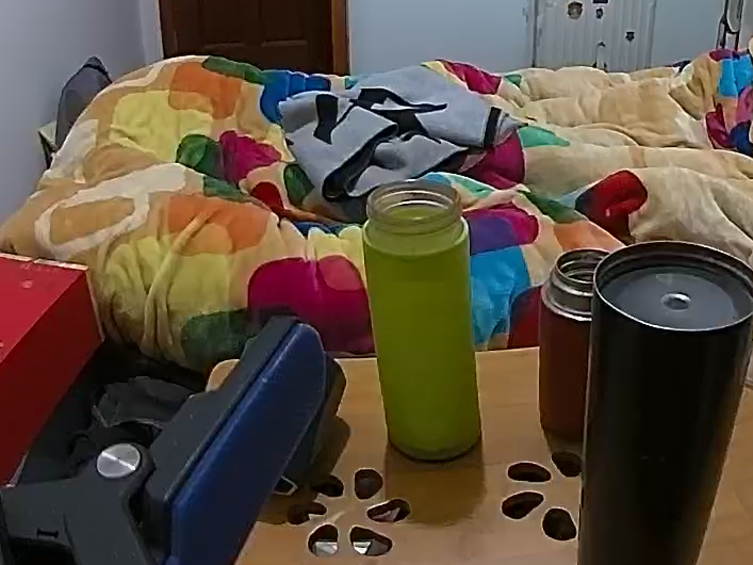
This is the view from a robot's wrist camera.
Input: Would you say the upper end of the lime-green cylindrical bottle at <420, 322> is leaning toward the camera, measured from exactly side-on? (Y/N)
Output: Y
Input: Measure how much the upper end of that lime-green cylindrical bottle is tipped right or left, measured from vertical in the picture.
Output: left by 5°
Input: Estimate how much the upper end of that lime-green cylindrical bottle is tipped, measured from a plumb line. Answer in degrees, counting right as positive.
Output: 0
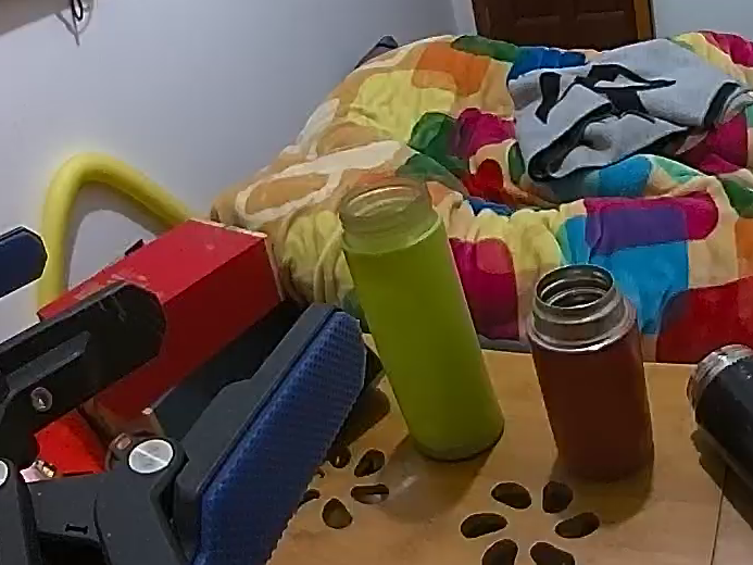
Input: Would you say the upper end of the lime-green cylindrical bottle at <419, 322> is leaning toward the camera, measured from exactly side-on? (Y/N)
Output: Y
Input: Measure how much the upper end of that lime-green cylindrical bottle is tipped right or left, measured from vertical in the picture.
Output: left by 17°
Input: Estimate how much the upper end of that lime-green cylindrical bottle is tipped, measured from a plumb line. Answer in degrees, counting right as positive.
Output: 1
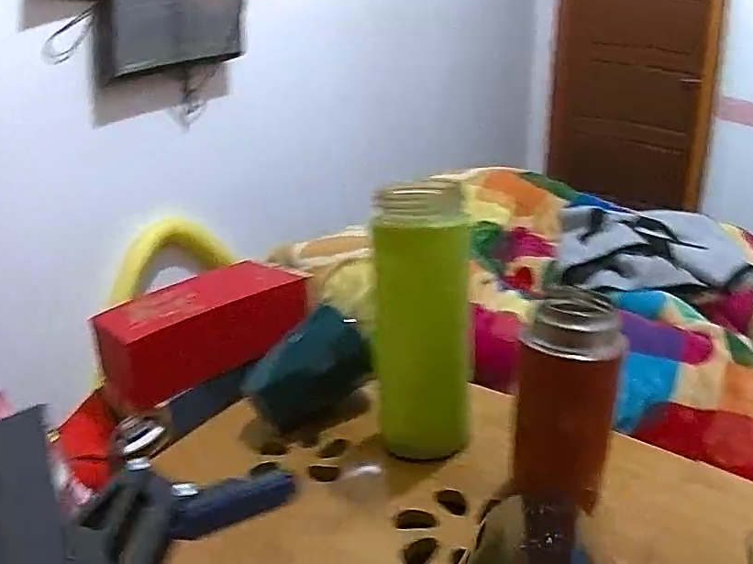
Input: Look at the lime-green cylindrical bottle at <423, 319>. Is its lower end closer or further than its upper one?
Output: further
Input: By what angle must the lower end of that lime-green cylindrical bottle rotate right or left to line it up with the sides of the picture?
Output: turn it left by 1°
